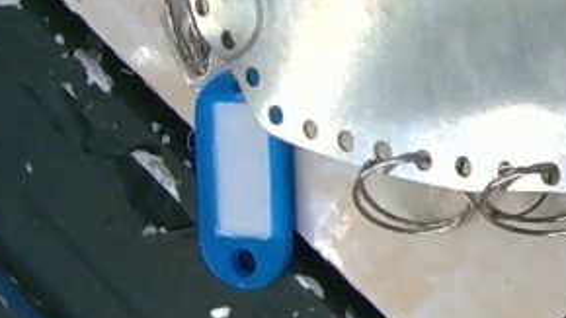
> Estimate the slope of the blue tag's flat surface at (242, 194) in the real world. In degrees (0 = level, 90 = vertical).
7°.
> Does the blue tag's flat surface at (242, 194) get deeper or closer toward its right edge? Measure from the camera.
Closer.
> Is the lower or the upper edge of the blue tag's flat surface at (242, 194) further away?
The lower edge.
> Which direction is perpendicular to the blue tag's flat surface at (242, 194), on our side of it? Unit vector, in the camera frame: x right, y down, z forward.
x=-0.60, y=0.15, z=-0.79
